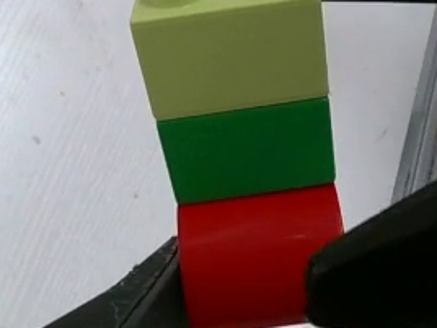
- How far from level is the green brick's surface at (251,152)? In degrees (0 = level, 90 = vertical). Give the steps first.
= Normal (right, down, forward): [0.01, 0.54, -0.84]
Up: [0.40, -0.27, -0.88]
Result: 54 degrees.
